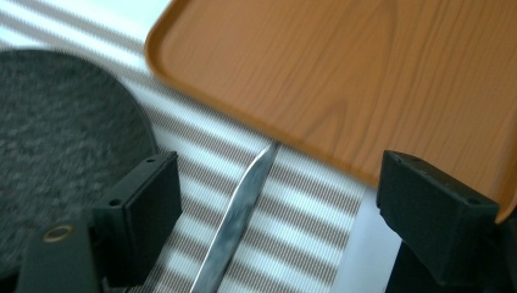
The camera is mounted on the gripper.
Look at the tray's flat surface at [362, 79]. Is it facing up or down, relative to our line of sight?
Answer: Up
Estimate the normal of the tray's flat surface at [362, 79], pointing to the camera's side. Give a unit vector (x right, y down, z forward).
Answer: (-0.05, -0.27, -0.96)
